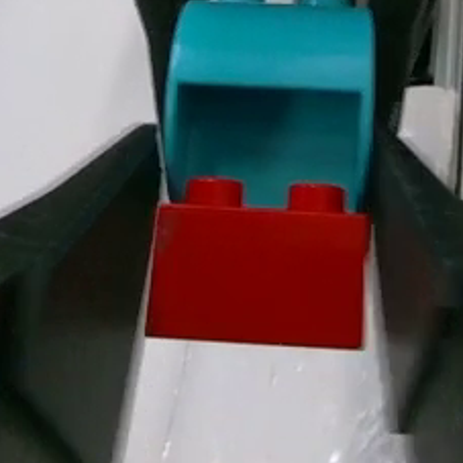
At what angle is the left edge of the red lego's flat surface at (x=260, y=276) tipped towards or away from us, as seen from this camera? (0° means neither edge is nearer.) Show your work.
Normal (right, down, forward): (-0.04, 0.18, -0.98)
Result: 0°
